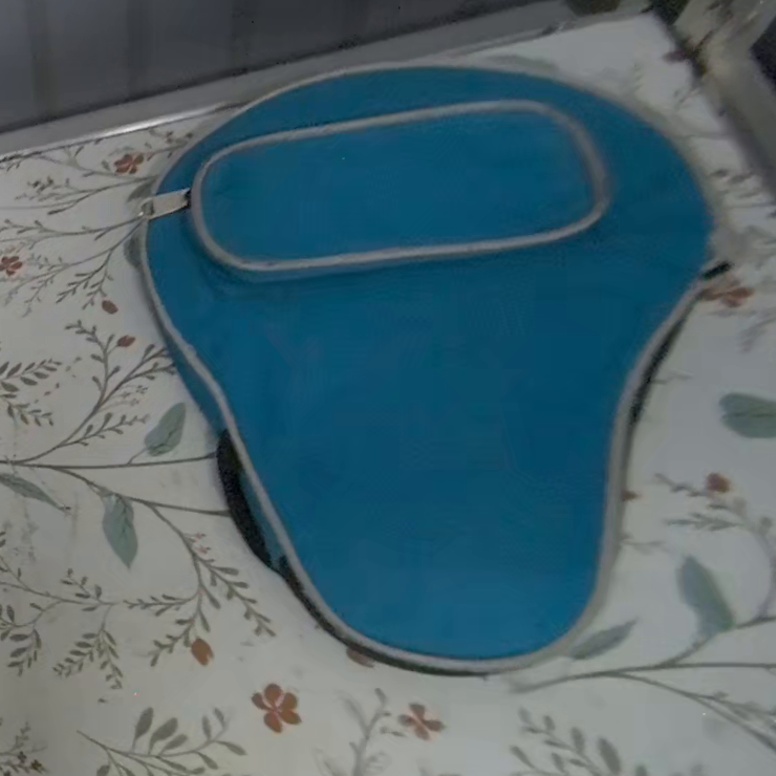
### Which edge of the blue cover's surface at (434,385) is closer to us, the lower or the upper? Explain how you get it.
Normal (right, down, forward): (0.17, -0.45, -0.88)
Result: lower

